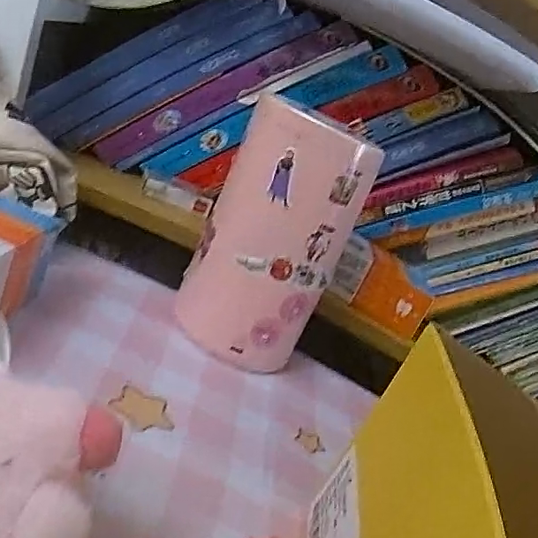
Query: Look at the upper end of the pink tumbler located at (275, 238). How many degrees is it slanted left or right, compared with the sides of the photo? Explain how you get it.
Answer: Ends: upper (324, 116); lower (220, 359)
Result: 23 degrees right
